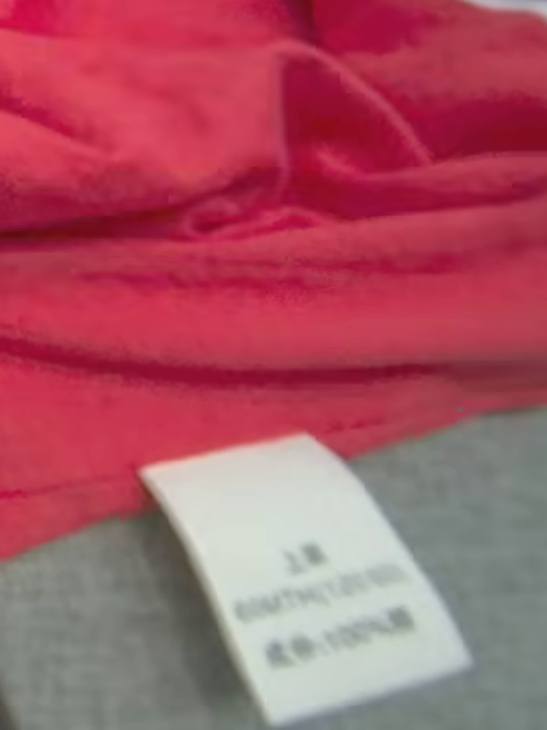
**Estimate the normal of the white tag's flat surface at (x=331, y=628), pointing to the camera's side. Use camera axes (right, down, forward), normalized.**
x=0.31, y=-0.41, z=-0.86

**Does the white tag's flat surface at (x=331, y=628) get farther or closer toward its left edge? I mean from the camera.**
closer

